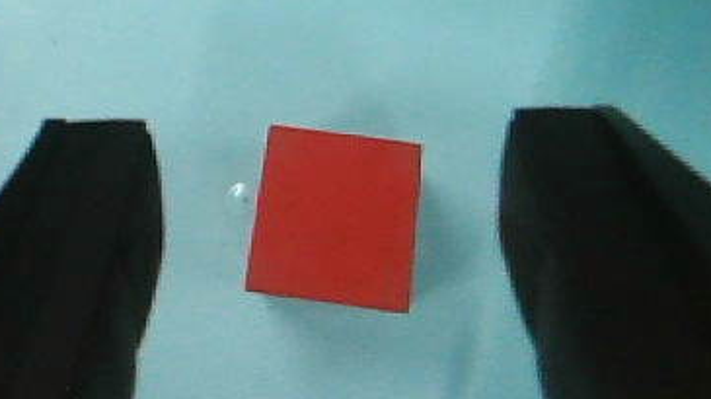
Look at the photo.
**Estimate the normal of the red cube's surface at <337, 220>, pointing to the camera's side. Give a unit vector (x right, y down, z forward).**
[0.04, -0.13, -0.99]

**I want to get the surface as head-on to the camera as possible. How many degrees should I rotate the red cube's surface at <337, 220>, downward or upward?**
turn it 7° downward

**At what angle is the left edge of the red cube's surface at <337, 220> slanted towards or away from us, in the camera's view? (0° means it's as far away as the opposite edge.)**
1° towards us

